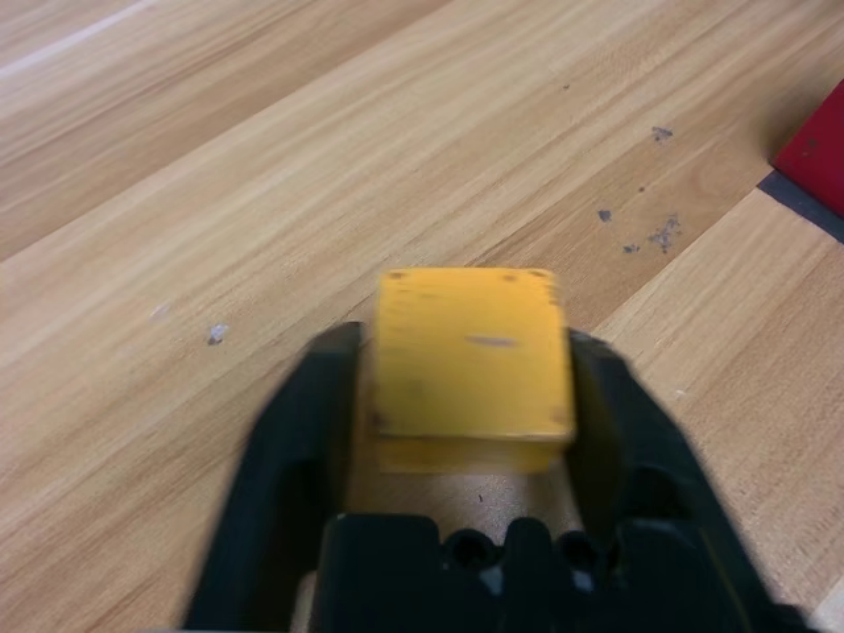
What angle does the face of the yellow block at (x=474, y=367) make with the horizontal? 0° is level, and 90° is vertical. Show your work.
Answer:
Normal (right, down, forward): [-0.05, -0.40, -0.91]
Up: [-0.04, -0.45, -0.89]
Result: 3 degrees
